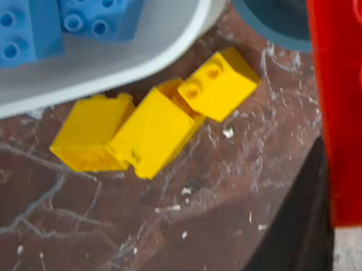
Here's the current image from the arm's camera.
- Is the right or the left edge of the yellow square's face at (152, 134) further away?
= the left edge
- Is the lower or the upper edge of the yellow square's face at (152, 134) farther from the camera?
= the lower edge
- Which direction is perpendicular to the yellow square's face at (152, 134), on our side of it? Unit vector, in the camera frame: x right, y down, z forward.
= [-0.37, 0.29, -0.88]
